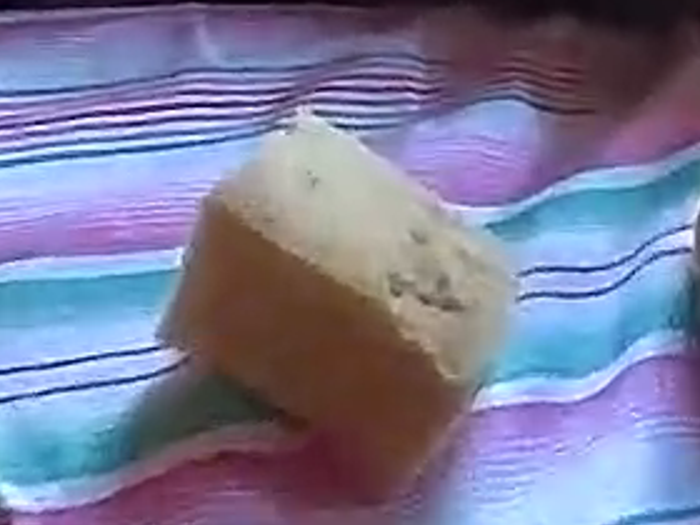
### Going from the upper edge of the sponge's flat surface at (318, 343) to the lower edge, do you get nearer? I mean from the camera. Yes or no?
no

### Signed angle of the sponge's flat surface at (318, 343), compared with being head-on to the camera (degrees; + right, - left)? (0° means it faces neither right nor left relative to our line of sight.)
-15

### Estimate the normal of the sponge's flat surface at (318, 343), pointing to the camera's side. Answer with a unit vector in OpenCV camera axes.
x=-0.23, y=0.29, z=-0.93

